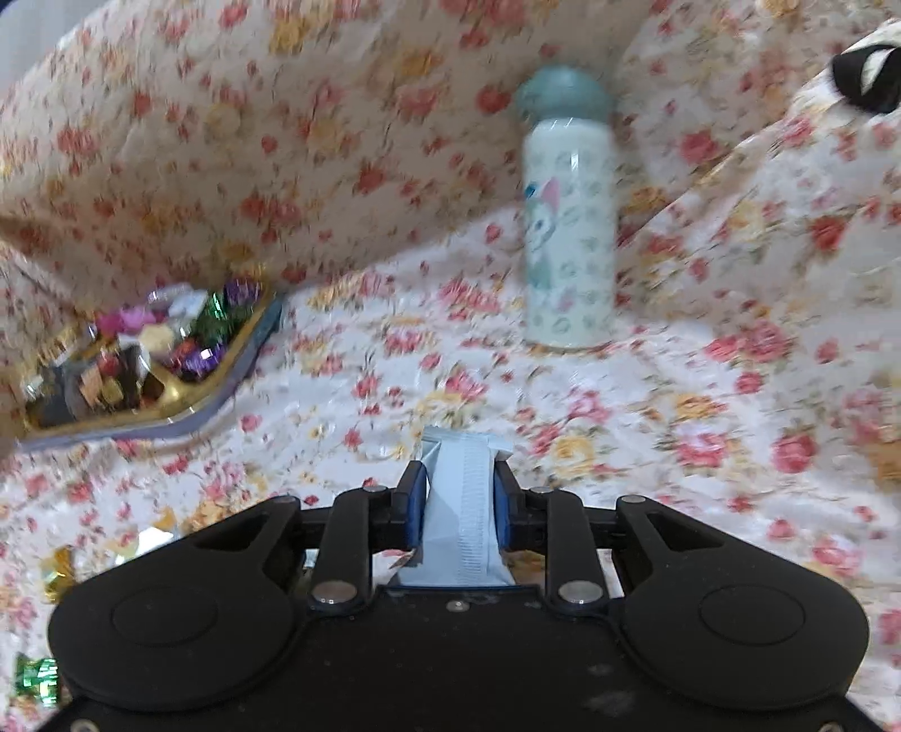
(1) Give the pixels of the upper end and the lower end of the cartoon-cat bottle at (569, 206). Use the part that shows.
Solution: (560, 66) and (569, 349)
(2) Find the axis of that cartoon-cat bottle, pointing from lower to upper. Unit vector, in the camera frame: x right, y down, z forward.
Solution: [-0.04, -0.96, -0.28]
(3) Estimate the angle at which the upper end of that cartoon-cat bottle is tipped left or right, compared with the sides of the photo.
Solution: Left by 2 deg.
